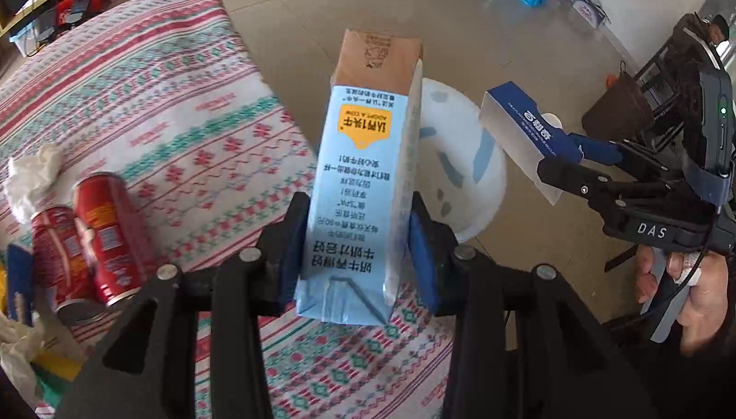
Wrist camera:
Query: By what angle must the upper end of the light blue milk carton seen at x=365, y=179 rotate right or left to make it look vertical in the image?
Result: Turn it 7° left
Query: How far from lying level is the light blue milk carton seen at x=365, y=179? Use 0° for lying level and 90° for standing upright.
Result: 20°
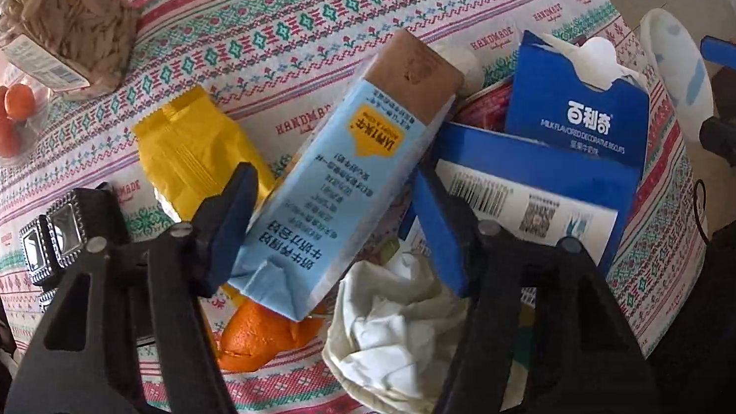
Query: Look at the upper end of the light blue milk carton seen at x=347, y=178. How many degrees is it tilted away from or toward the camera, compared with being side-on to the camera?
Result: 6° away from the camera
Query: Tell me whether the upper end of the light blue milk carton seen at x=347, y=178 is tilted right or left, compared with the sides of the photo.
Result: Right
